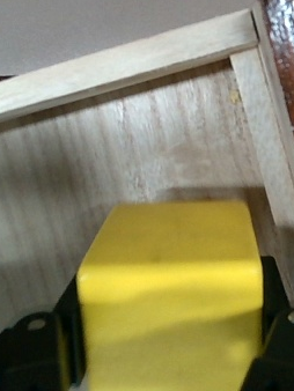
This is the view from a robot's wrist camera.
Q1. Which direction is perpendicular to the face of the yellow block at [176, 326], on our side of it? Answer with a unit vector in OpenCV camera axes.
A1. [-0.11, 0.29, -0.95]

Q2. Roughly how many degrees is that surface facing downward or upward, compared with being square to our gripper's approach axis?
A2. 0 deg

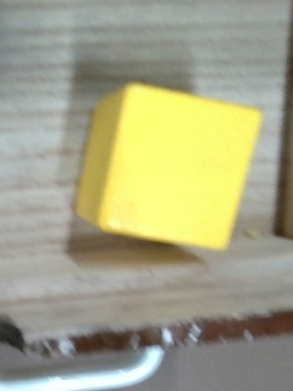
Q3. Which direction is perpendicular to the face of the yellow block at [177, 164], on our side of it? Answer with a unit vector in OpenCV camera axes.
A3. [0.31, 0.04, -0.95]

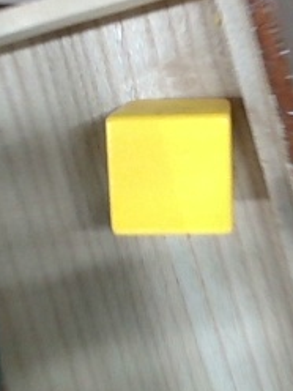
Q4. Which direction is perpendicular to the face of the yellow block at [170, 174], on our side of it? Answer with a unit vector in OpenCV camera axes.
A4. [-0.21, 0.43, -0.88]

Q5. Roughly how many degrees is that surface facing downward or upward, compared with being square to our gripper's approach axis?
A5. Down by 10 deg

